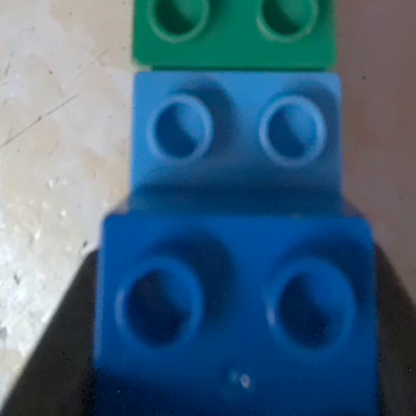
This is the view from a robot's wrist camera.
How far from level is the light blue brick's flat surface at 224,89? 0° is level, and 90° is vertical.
4 degrees
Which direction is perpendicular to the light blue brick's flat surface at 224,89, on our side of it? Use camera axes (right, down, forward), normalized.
x=-0.02, y=0.14, z=-0.99
